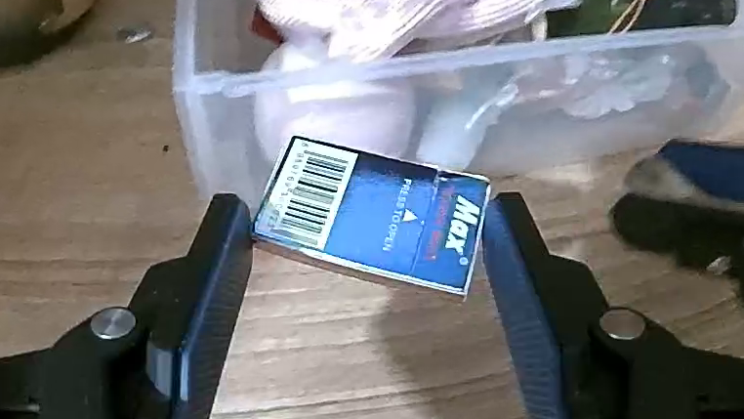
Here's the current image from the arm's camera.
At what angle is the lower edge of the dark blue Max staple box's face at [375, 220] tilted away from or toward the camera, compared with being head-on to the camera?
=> Toward by 22°
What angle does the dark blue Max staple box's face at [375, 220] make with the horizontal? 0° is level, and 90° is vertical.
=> 10°
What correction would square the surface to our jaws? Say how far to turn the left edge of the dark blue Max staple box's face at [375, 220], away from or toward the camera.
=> Turn it toward the camera by 1°
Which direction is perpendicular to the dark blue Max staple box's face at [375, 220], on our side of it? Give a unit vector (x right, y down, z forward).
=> x=0.00, y=-0.40, z=-0.92
